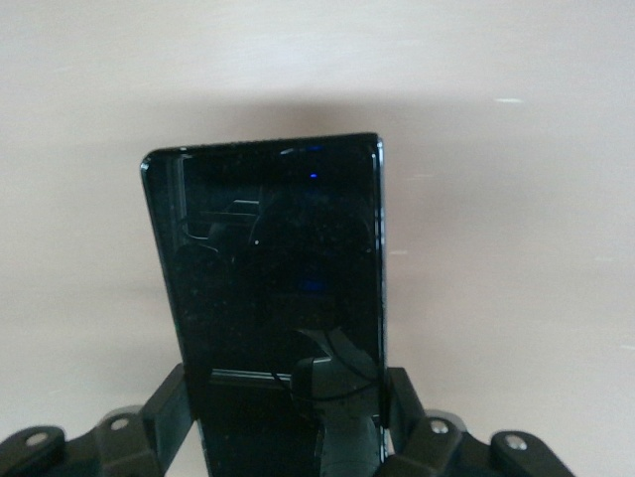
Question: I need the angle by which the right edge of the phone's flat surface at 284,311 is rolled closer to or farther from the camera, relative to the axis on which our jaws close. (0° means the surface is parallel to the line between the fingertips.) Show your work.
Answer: Normal (right, down, forward): x=-0.08, y=0.30, z=-0.95
Line between the fingertips: x=1.00, y=-0.01, z=0.00
Result: 5° closer to the camera

